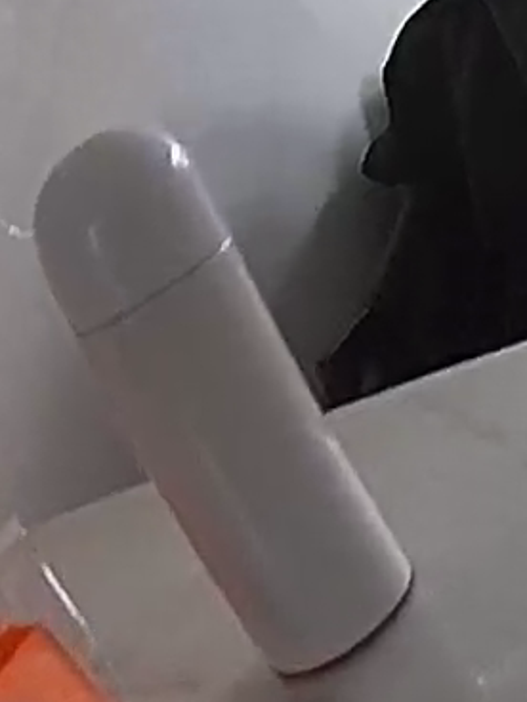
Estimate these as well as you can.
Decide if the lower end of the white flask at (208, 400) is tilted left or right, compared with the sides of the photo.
Right
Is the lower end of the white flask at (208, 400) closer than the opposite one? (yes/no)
No
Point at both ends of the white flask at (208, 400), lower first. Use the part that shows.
(356, 647) and (86, 141)
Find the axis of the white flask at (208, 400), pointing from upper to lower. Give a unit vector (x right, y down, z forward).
x=0.49, y=0.85, z=0.20
